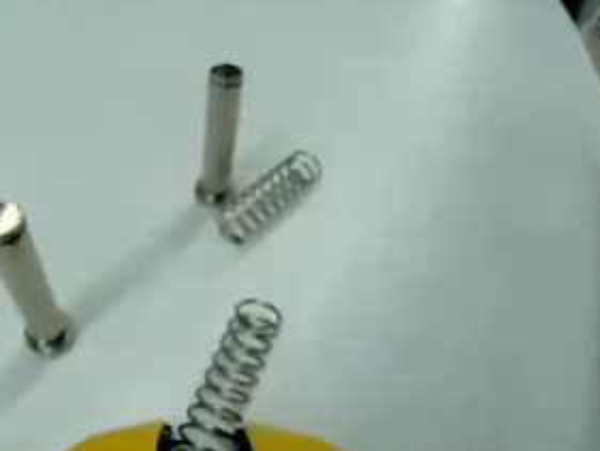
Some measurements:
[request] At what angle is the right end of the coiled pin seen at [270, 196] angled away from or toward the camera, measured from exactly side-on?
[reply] 39° away.
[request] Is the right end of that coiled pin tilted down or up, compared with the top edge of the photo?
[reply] Up.
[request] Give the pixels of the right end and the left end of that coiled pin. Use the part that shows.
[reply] [316, 158] and [223, 234]
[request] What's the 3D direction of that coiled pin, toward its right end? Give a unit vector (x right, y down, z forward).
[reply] x=0.57, y=-0.53, z=0.63
